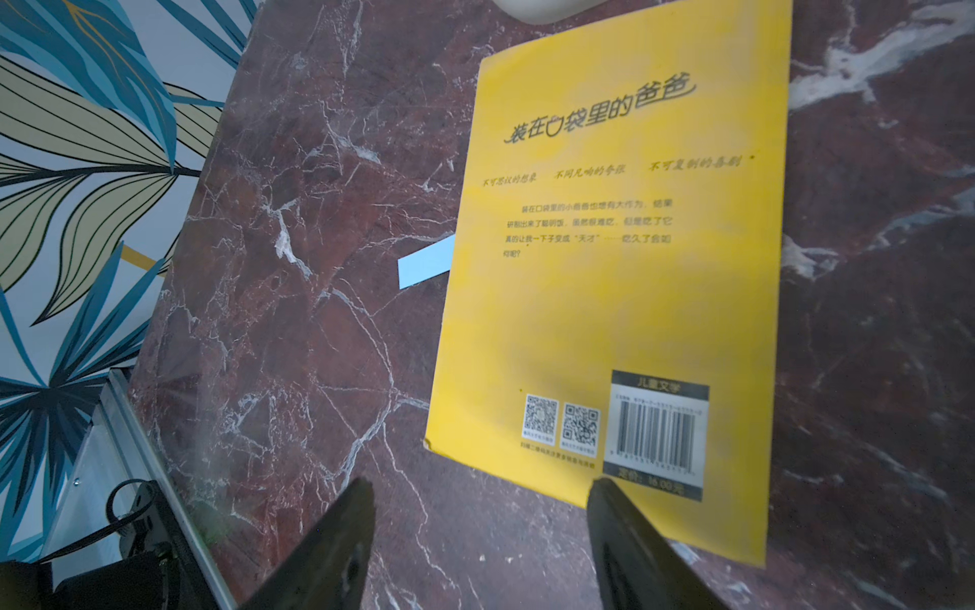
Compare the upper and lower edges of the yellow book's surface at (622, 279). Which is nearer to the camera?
Lower.
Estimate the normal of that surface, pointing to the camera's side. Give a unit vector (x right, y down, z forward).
(-0.43, -0.15, -0.89)
